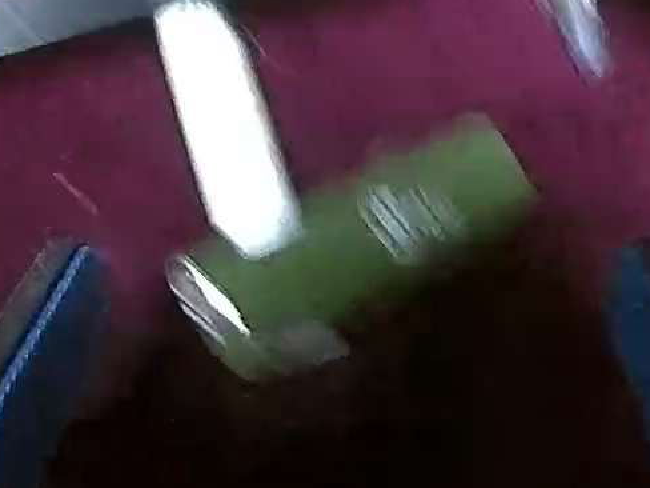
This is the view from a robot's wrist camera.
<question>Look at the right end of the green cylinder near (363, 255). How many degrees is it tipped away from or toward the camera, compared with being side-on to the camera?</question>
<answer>Away by 24°</answer>
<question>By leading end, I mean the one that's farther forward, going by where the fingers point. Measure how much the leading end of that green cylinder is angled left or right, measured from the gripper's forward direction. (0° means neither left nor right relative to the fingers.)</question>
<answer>Right by 53°</answer>
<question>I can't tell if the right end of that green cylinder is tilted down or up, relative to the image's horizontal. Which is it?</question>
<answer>Up</answer>
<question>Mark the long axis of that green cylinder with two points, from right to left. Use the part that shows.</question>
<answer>(510, 150) and (212, 355)</answer>
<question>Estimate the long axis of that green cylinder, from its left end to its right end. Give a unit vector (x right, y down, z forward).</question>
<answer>[0.78, -0.52, 0.36]</answer>
